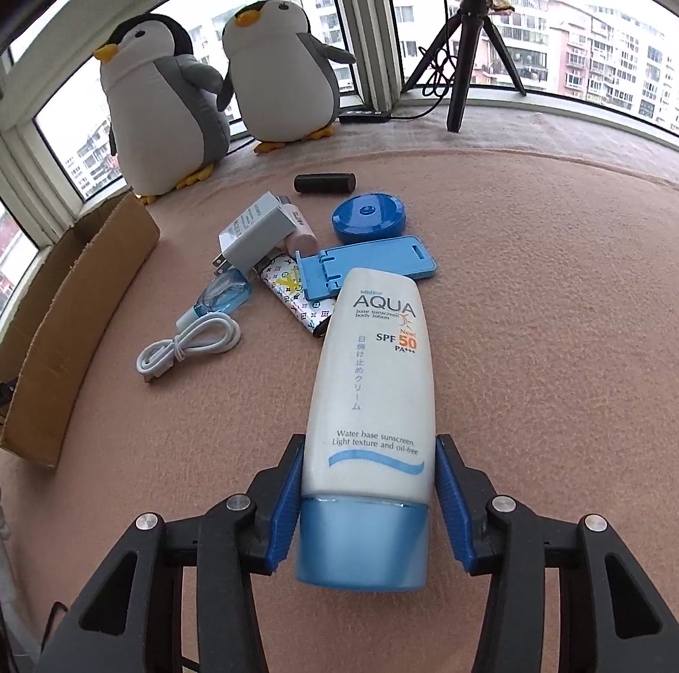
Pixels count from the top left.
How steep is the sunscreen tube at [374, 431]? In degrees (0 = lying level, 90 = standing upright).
5°.
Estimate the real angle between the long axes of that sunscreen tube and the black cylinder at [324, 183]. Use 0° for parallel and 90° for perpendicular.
73°.
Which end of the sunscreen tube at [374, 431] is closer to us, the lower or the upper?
Lower.
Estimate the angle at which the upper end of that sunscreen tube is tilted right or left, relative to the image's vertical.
Right by 4°.
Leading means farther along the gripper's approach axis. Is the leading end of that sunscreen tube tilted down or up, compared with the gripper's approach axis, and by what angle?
Up by 42°.
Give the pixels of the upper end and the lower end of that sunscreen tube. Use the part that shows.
[384, 269] and [362, 590]
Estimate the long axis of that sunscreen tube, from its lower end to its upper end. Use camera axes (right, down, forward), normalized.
(0.12, -0.80, 0.59)
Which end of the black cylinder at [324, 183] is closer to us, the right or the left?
Right.
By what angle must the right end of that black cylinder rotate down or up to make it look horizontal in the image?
0°.
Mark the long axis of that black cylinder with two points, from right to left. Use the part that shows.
[355, 184] and [294, 184]
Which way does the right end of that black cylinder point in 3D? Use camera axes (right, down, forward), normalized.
(0.90, 0.21, -0.38)
